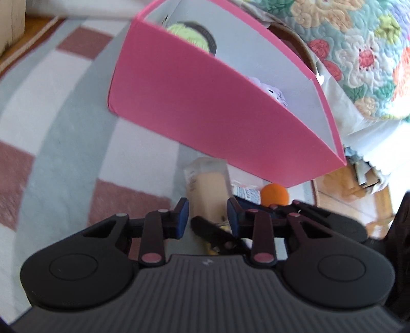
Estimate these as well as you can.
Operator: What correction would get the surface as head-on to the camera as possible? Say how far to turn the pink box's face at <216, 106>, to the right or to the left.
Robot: turn it 8 degrees right
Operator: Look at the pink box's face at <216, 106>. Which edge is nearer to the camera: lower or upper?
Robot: upper
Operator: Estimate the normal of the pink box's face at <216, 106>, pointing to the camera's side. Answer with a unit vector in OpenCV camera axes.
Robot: (-0.13, 0.88, -0.46)
